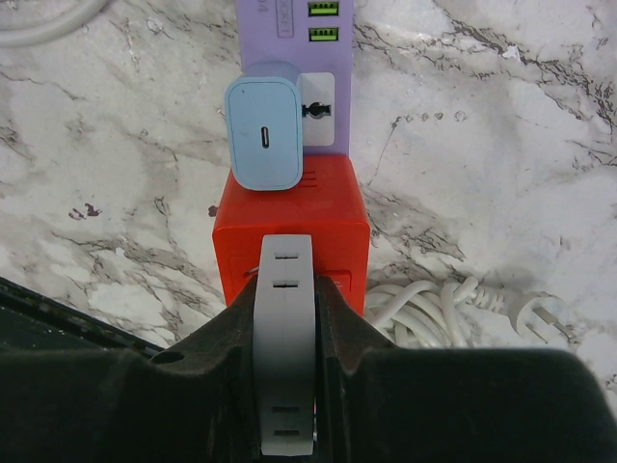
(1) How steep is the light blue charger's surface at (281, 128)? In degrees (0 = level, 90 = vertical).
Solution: 3 degrees
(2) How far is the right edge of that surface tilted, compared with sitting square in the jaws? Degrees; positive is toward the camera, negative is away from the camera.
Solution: -1
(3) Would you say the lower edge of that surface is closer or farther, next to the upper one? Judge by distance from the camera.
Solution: Farther
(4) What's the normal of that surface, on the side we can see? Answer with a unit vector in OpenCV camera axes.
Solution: [0.00, 0.50, -0.87]
